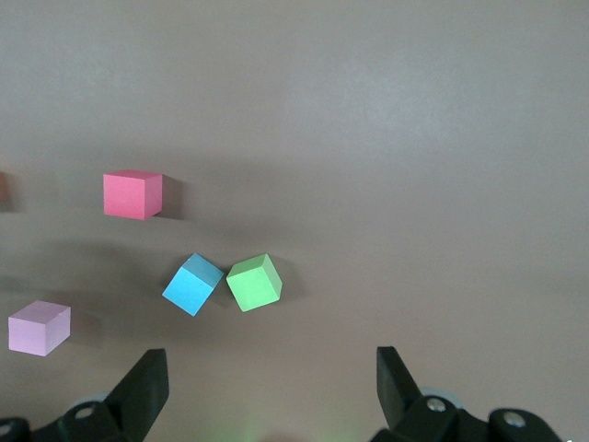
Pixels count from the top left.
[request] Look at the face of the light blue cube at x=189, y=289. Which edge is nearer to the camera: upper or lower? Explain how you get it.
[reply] Normal (right, down, forward): (-0.06, 0.22, -0.97)
Result: upper
